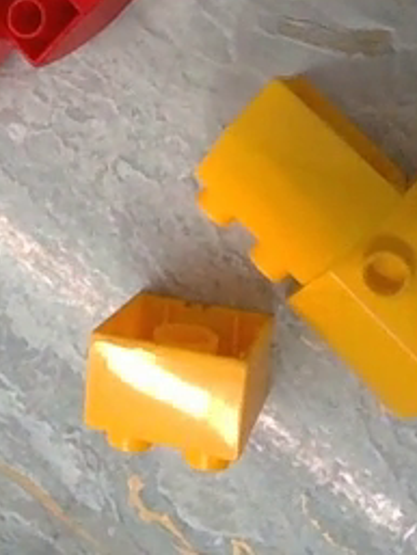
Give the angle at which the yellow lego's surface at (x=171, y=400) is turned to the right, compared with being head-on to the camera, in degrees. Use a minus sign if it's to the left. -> -17
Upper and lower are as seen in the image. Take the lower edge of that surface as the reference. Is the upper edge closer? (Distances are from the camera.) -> yep
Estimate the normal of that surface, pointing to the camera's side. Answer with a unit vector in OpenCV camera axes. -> x=-0.24, y=0.26, z=-0.94
